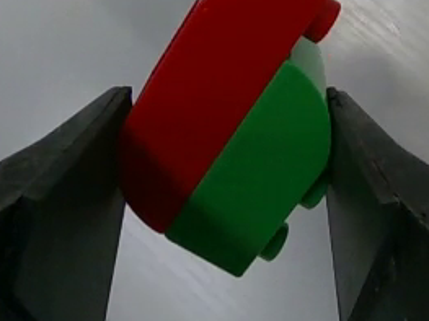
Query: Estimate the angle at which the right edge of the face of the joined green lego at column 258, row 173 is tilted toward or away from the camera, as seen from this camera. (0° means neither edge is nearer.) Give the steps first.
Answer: Normal (right, down, forward): (-0.09, 0.46, -0.88)
Result: Toward by 2 degrees
